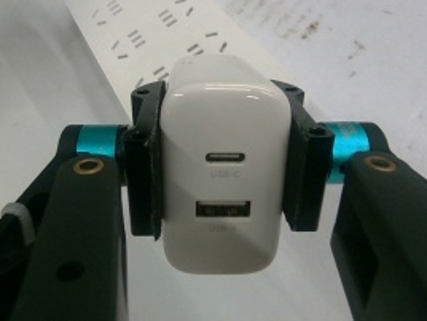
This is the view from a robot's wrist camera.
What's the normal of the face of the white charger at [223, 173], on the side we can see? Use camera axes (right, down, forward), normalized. x=0.02, y=0.35, z=-0.94
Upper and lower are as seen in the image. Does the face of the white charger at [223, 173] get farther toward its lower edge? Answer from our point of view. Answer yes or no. Yes.
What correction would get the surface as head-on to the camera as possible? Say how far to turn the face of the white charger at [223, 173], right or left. Turn it left by 3 degrees.
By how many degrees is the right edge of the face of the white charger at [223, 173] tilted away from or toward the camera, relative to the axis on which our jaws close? Toward the camera by 3 degrees.
